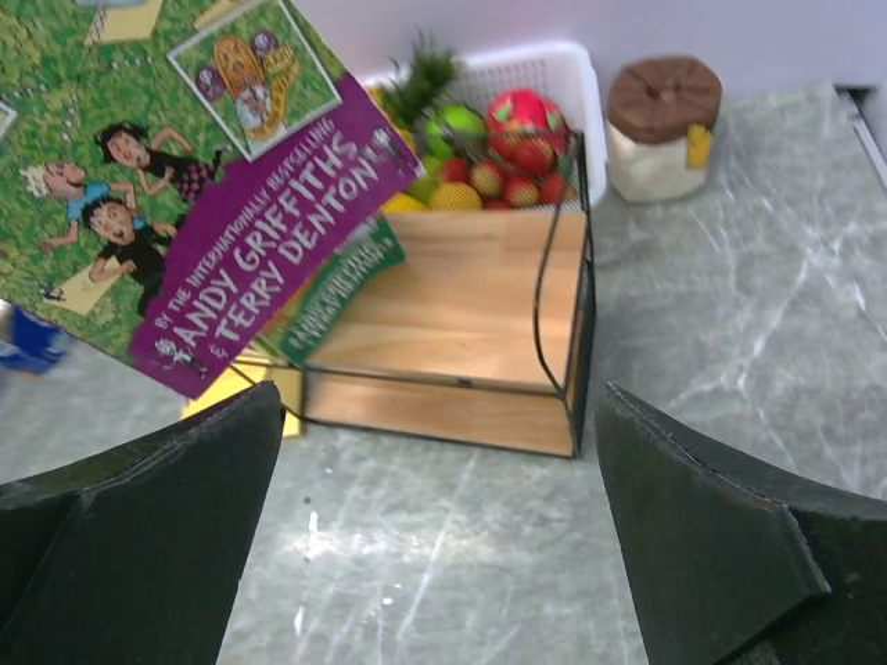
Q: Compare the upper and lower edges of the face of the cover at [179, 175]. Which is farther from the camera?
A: lower
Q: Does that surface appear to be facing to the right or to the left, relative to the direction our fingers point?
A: right
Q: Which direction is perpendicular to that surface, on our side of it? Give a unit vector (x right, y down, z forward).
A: x=0.42, y=0.52, z=-0.75
